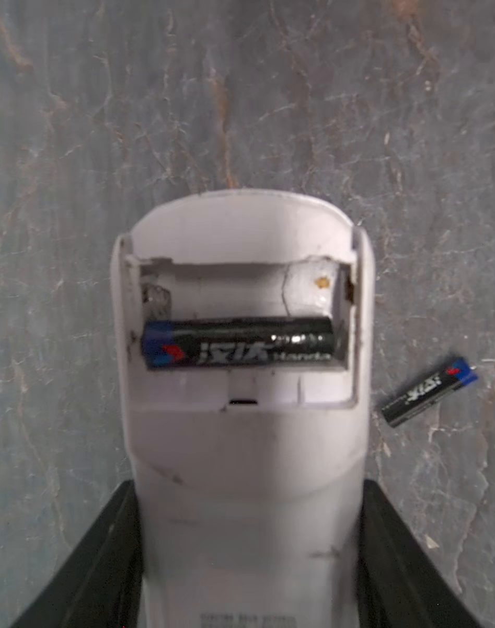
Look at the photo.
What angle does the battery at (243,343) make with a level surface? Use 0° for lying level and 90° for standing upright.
29°
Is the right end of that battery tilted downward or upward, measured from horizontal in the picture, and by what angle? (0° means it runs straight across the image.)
upward by 1°
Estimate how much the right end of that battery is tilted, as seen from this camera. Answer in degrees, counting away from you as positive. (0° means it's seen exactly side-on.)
-3
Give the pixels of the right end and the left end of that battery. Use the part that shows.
(345,341) and (140,345)
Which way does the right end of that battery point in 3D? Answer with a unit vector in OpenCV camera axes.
[1.00, -0.02, -0.03]
